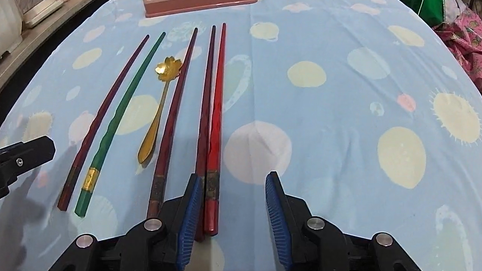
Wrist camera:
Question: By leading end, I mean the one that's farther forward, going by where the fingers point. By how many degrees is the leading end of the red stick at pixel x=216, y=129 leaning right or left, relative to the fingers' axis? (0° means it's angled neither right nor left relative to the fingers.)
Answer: 0 degrees.

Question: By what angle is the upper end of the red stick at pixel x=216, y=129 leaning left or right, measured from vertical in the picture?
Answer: Right by 4 degrees.

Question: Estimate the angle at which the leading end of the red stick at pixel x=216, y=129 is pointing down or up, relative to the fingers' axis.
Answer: Up by 35 degrees.

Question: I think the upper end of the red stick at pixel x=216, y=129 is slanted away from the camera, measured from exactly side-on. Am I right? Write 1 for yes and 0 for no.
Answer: 1

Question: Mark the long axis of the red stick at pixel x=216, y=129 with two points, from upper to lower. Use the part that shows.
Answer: x=224, y=23 and x=210, y=236

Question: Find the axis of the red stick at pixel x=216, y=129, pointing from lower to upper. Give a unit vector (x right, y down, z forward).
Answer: x=-0.01, y=-0.80, z=0.61

